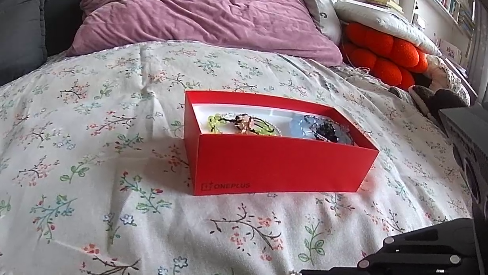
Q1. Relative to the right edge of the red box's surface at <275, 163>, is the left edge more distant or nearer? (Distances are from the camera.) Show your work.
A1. Normal (right, down, forward): x=0.28, y=0.49, z=-0.82
Result: Nearer.

